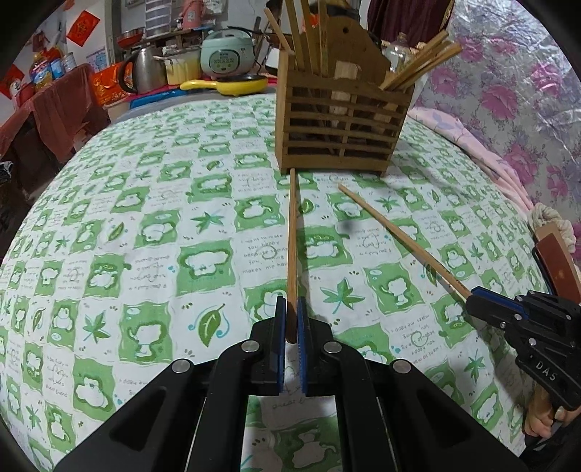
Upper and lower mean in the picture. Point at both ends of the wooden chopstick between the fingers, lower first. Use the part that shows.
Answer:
(290, 343) and (293, 168)
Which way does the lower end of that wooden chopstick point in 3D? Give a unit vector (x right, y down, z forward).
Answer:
x=-0.02, y=0.70, z=-0.71
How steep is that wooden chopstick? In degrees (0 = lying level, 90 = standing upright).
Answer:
4°
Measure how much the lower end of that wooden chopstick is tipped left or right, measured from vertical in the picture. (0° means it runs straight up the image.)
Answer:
left by 1°
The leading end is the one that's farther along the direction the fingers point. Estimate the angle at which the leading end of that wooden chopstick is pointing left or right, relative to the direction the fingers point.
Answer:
right by 1°
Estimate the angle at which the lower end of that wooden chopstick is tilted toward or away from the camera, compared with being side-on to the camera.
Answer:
toward the camera by 49°
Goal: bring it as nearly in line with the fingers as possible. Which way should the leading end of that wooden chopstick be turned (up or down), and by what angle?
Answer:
turn it down by 32°
